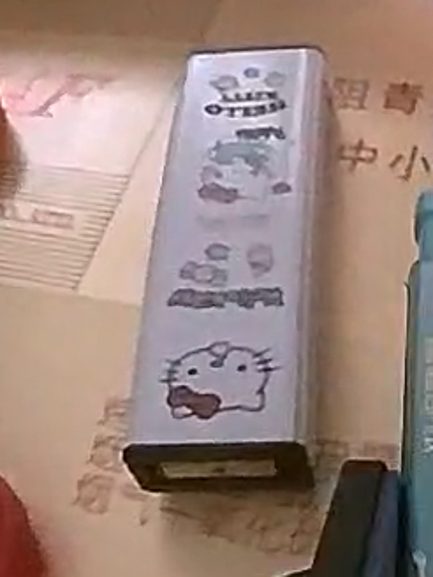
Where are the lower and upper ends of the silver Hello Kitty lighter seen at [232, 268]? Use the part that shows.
[217, 498] and [256, 39]
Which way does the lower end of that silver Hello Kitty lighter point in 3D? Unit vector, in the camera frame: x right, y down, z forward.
(-0.08, 0.81, -0.58)
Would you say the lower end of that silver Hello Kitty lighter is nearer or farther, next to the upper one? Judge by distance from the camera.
nearer
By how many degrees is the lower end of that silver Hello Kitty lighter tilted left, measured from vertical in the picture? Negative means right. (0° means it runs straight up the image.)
5
